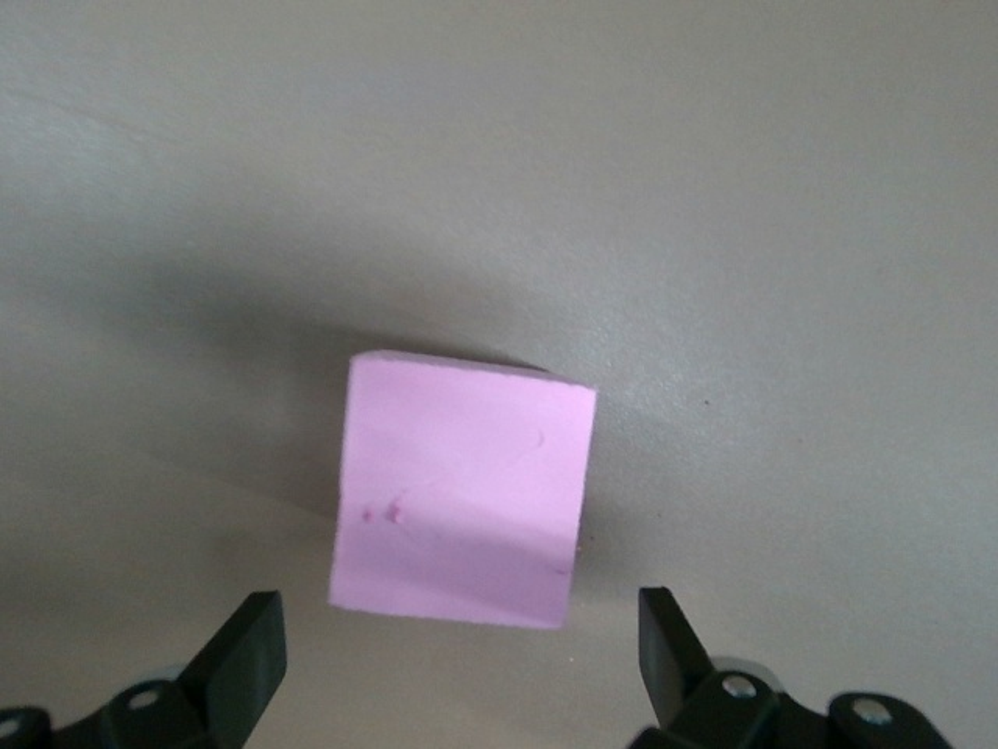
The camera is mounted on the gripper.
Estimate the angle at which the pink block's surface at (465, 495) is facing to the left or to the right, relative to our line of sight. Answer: 0 deg.
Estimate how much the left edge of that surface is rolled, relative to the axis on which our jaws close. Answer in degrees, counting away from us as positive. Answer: -3
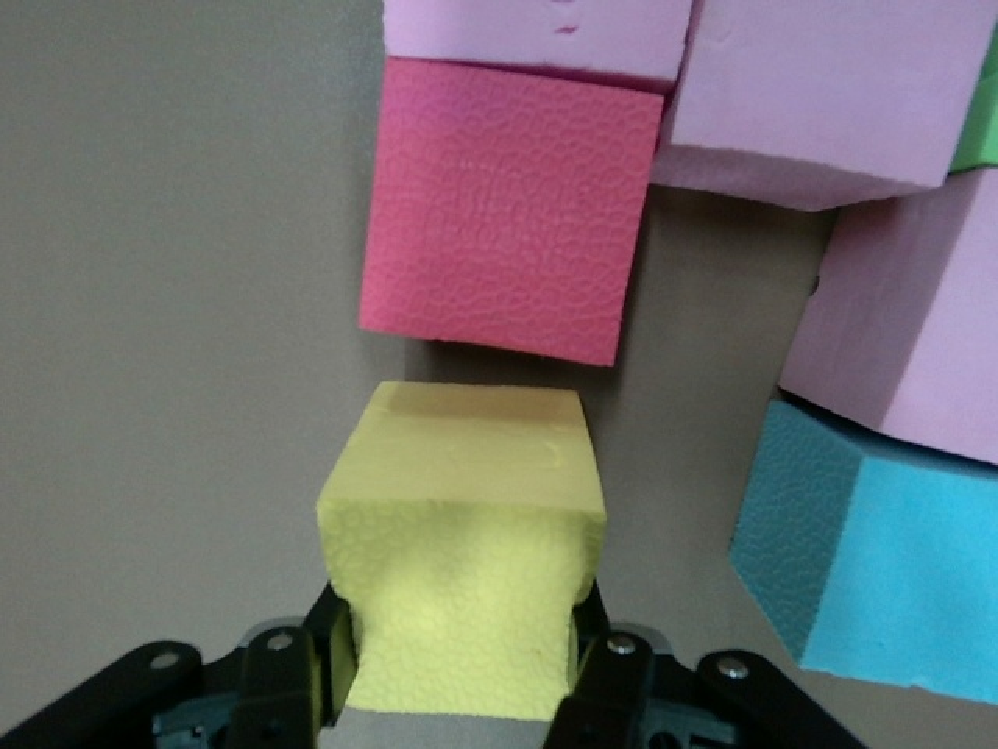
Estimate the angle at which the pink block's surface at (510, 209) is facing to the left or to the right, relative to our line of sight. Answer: 1 deg to the left.
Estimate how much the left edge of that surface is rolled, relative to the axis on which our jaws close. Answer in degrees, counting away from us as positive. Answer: 1
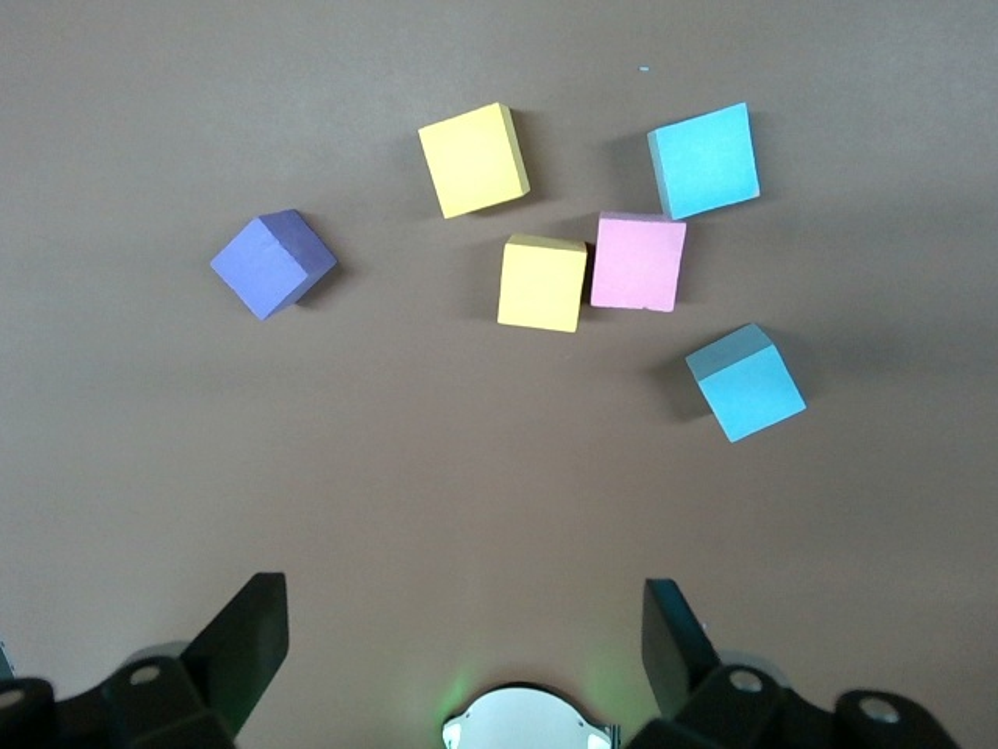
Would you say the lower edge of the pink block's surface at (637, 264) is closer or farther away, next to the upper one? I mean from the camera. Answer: Farther away.
